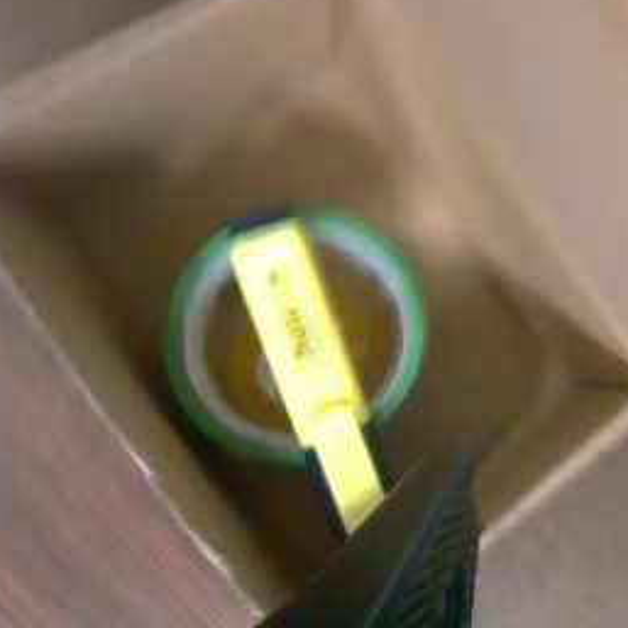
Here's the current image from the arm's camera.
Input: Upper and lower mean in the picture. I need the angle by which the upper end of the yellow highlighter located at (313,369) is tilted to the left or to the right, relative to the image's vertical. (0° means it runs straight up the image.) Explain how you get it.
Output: Ends: upper (261,217); lower (367,526)
Result: left by 19°
